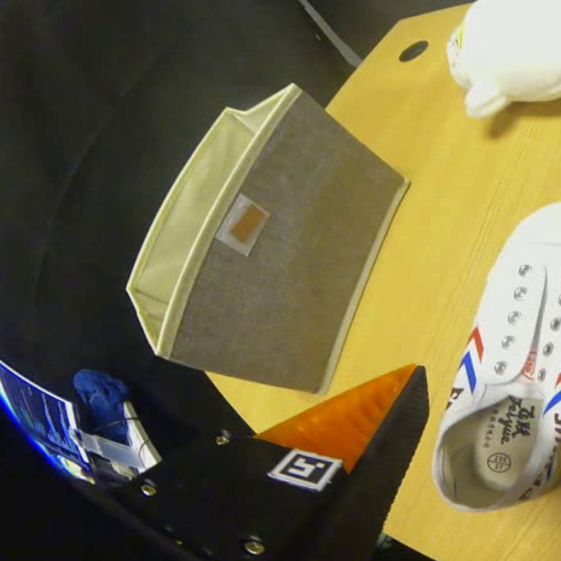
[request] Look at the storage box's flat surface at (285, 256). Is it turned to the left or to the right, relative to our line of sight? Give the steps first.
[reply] Normal (right, down, forward): [0.52, 0.20, -0.83]
Result: to the right
